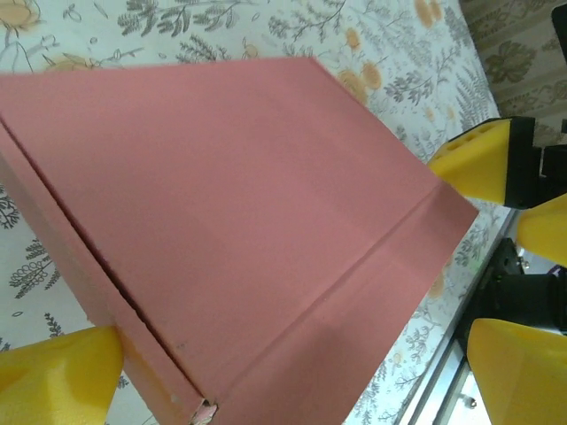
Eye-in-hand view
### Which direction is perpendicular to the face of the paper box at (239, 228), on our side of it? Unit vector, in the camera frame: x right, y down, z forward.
[0.42, -0.59, -0.69]

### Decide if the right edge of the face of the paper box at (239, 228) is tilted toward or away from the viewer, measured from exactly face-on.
away

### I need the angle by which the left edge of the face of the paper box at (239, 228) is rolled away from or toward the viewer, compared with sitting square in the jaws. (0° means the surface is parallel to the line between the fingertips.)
26° toward

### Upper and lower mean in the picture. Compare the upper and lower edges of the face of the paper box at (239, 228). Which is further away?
upper

